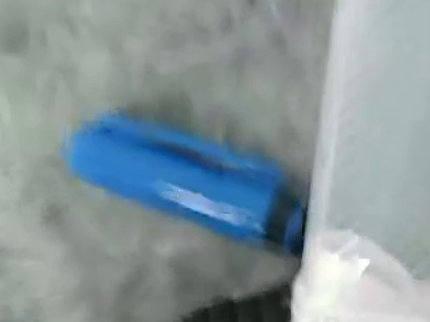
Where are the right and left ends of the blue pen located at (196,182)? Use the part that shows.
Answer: (309,224) and (71,135)
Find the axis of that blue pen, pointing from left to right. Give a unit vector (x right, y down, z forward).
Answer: x=0.90, y=0.32, z=-0.31
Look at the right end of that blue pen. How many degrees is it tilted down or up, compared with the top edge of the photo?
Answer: 21 degrees down
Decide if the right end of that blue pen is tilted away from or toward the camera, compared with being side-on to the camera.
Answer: toward
